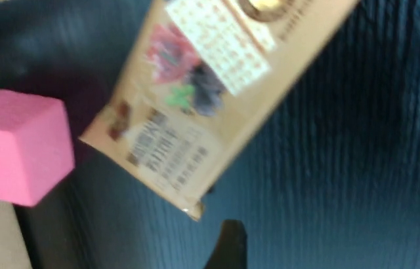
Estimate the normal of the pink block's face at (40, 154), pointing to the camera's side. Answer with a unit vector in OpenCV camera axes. x=0.98, y=0.06, z=-0.19
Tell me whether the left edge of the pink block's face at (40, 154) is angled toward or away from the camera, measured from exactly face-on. Toward
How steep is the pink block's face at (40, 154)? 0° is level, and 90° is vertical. 83 deg
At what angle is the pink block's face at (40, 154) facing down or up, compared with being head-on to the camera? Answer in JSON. {"direction": "down", "degrees": 8}
